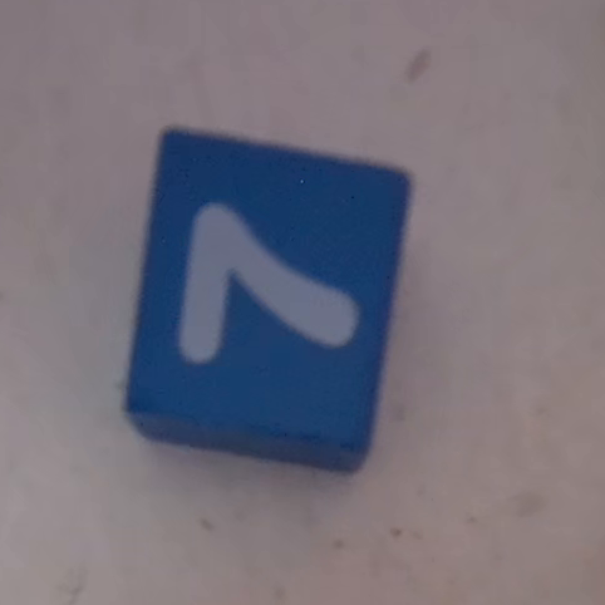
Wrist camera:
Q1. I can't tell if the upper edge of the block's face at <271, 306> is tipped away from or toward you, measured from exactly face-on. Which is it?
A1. Away from me

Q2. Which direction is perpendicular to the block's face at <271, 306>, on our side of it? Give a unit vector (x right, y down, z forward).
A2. [0.02, -0.33, -0.94]

